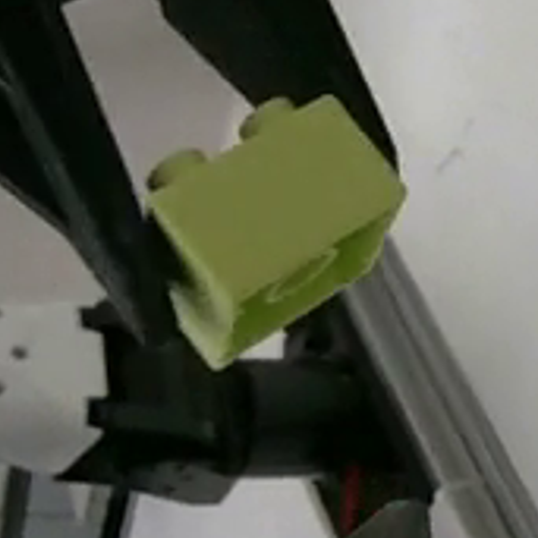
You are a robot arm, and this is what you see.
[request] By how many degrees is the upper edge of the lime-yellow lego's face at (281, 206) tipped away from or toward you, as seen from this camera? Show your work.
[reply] Normal (right, down, forward): (0.08, -0.32, -0.94)
Result: 21° away
